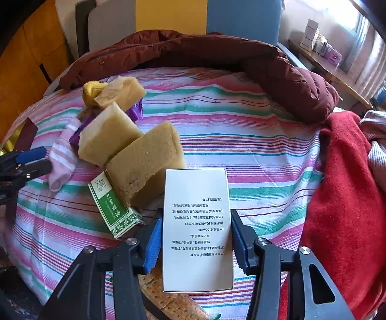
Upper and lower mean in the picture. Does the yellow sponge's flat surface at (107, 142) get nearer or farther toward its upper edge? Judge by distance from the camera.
Nearer
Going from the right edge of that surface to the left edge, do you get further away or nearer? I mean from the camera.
Nearer
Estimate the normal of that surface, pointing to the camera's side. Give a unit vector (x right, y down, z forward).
x=0.66, y=0.65, z=-0.37
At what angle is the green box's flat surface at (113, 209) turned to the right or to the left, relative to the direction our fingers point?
0°
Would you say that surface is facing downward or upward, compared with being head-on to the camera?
Up
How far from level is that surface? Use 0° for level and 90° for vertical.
1°
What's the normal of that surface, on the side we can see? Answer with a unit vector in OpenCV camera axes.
x=-0.01, y=-0.49, z=-0.87
